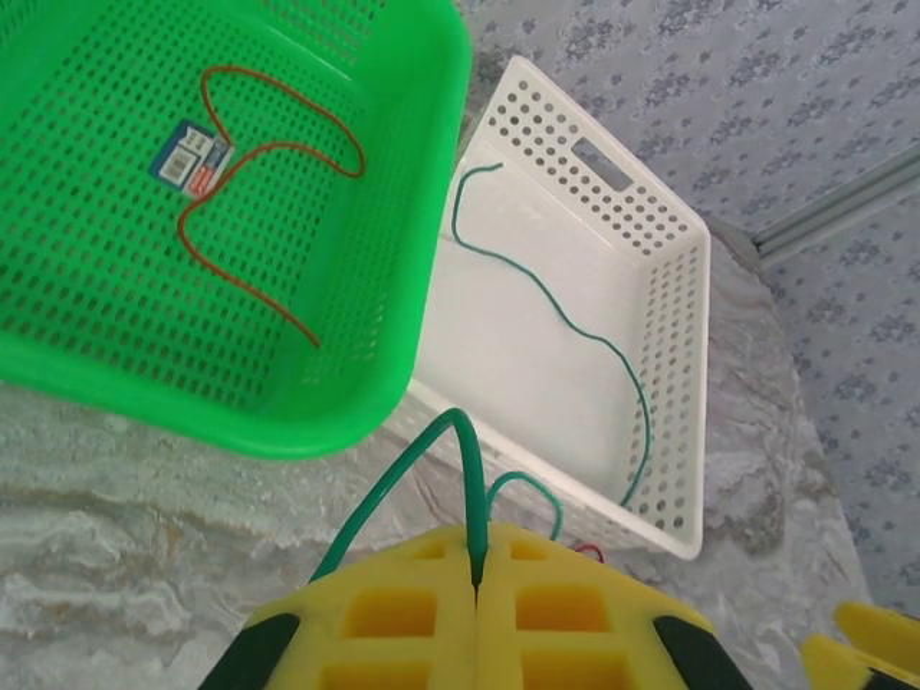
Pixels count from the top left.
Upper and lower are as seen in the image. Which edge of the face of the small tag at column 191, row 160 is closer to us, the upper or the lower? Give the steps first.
Normal (right, down, forward): (0.52, -0.39, -0.76)
Result: the lower edge
